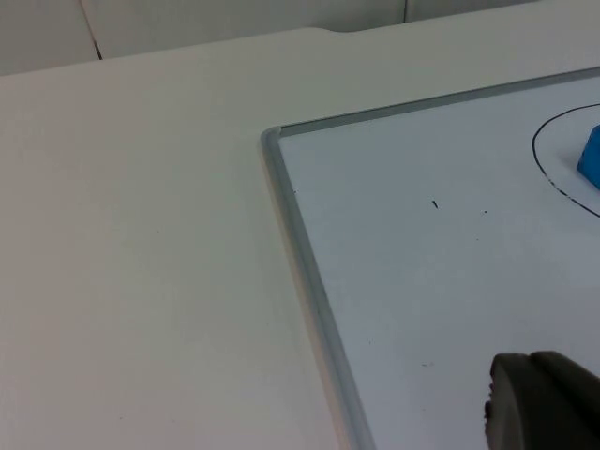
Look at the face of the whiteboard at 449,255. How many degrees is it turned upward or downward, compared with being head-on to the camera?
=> upward by 39 deg
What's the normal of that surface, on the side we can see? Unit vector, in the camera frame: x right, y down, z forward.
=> (-0.06, -0.66, -0.75)
